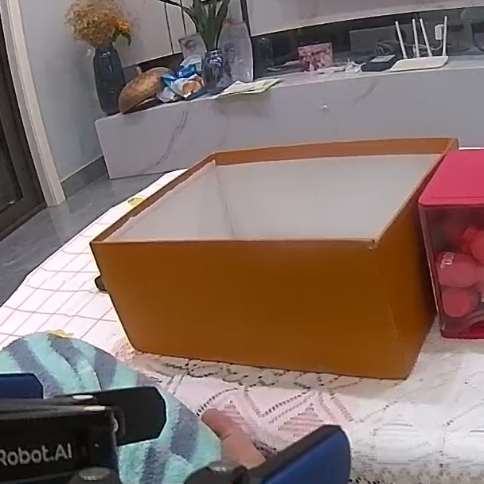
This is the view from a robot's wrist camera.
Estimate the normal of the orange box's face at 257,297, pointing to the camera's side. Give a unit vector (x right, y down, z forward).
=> [-0.52, 0.48, -0.70]
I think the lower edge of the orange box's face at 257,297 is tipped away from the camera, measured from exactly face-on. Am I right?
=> Yes
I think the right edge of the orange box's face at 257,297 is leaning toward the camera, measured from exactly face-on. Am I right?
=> Yes
